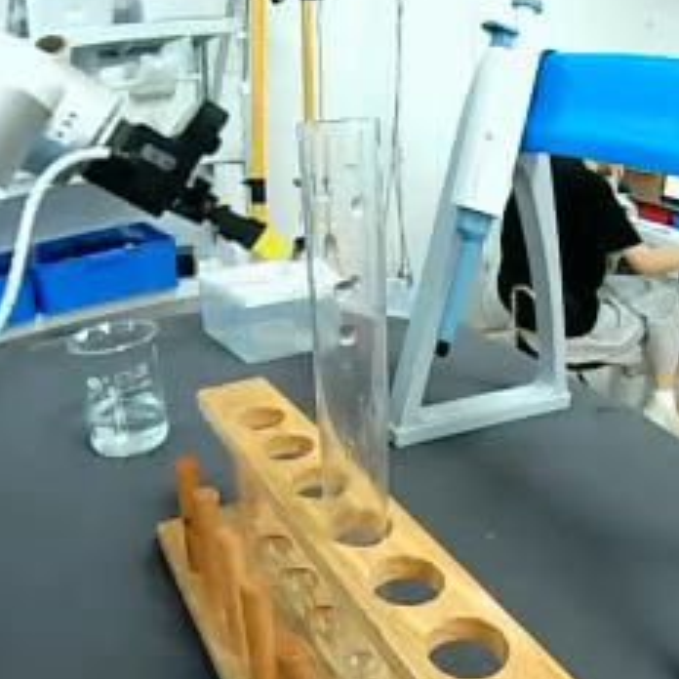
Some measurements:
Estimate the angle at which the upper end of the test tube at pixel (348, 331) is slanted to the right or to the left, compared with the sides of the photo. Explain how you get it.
Ends: upper (331, 120); lower (362, 545)
Result: 4° left.
